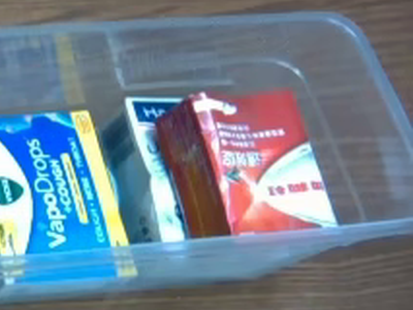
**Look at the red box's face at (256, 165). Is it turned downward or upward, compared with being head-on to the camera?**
upward

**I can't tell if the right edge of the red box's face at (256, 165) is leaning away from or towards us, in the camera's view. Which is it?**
away from us

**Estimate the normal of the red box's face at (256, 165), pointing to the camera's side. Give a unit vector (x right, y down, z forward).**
[0.64, -0.44, -0.63]

